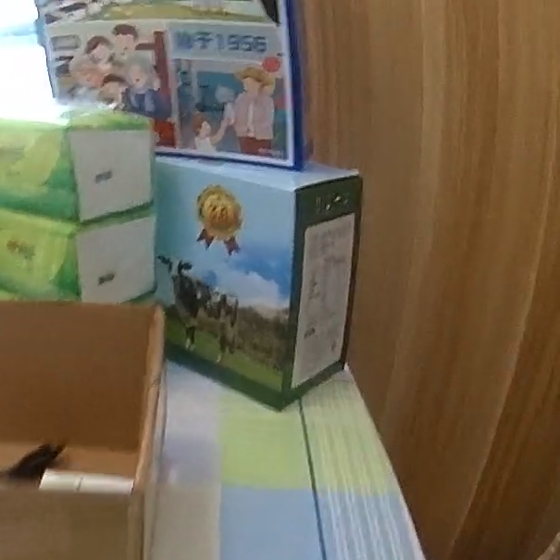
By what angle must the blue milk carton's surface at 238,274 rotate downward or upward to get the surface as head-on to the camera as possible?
Turn it 17° upward.
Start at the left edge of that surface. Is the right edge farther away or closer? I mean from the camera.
Closer.
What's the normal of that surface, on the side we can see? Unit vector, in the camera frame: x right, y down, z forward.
[-0.50, 0.25, -0.83]
